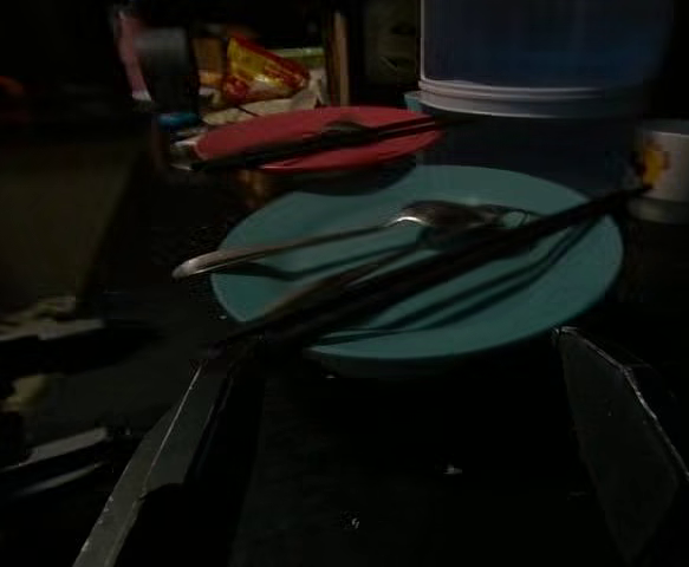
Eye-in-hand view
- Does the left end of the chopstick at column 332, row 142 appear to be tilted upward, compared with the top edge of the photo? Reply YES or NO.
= NO
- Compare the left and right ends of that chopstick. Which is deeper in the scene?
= right
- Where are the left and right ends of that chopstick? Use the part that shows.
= column 192, row 169 and column 469, row 116
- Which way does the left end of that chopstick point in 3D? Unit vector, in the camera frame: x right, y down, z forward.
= x=-0.79, y=0.32, z=-0.52
